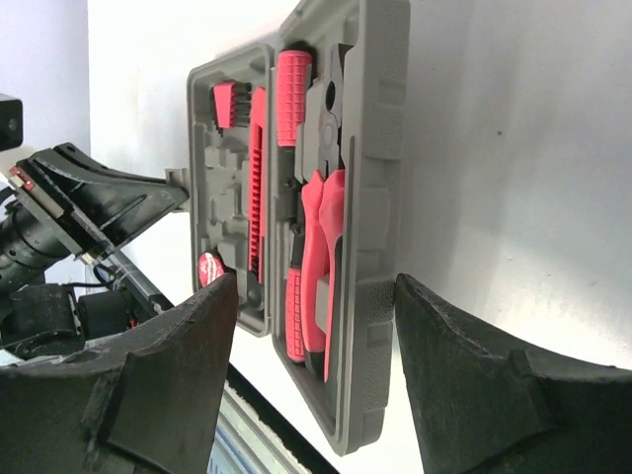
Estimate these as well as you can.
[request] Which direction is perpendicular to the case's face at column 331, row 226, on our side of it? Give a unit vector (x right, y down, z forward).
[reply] (-0.92, 0.03, -0.38)
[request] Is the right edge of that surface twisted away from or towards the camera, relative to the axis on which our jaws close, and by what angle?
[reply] 68 degrees towards
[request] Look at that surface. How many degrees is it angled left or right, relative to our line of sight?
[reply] 65 degrees left
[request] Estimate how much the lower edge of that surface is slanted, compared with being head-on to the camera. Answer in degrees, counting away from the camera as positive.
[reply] 3
